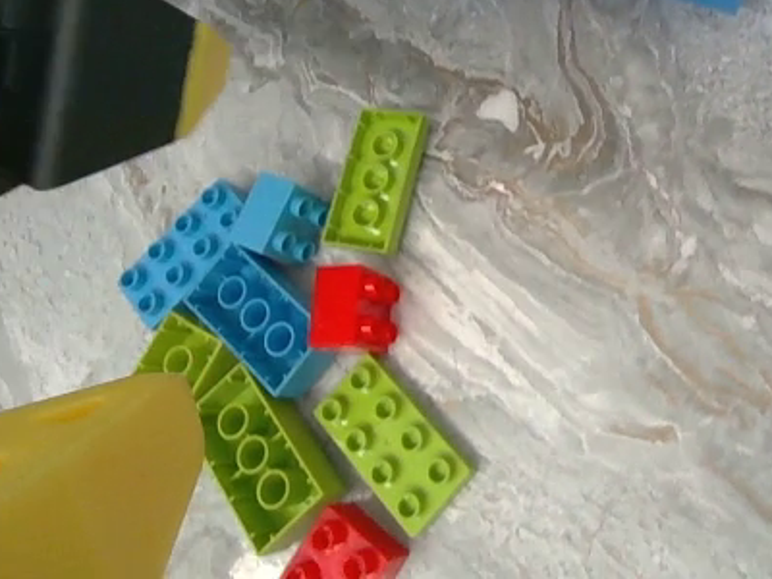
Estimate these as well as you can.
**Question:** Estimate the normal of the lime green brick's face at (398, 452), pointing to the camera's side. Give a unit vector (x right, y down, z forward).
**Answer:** x=-0.40, y=-0.22, z=-0.89

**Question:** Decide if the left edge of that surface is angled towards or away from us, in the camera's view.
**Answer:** Away from us.

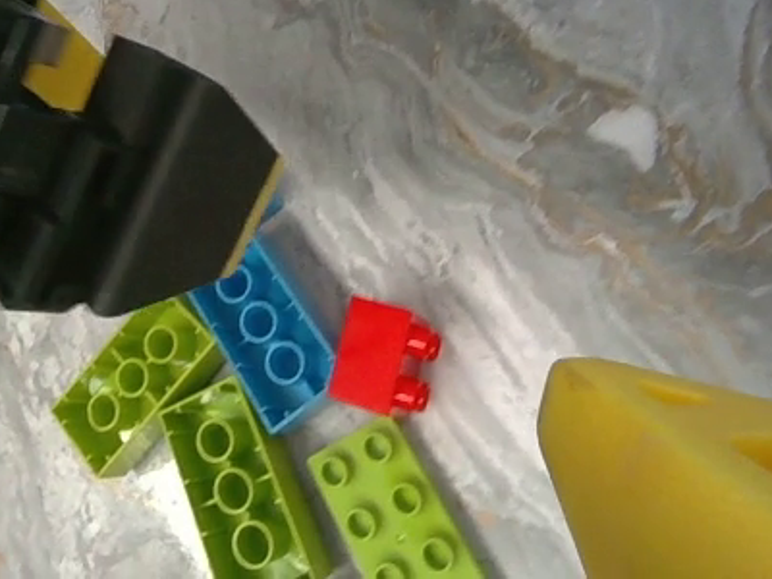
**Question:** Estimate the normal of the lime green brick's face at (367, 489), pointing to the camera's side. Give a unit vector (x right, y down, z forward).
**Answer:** x=-0.17, y=-0.16, z=-0.97

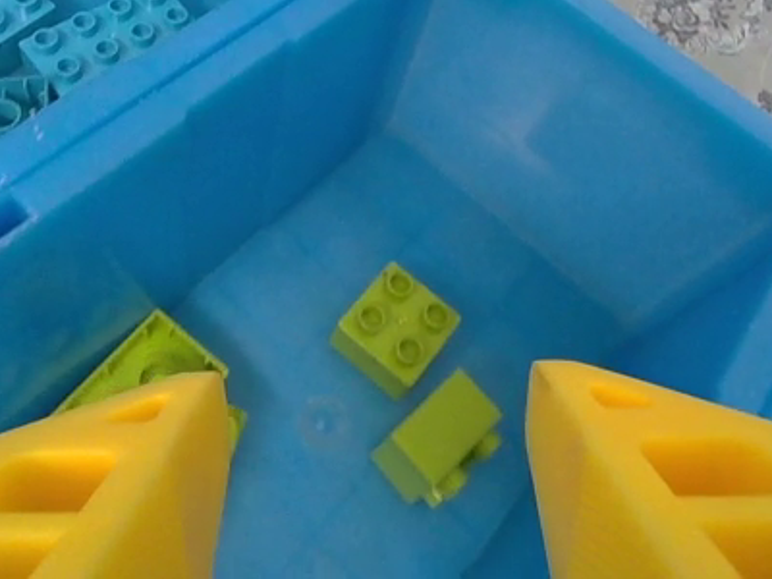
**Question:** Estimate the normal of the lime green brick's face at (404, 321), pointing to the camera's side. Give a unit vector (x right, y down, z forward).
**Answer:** x=0.22, y=-0.37, z=-0.90

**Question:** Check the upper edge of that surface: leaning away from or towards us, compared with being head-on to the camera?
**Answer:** Away from us.

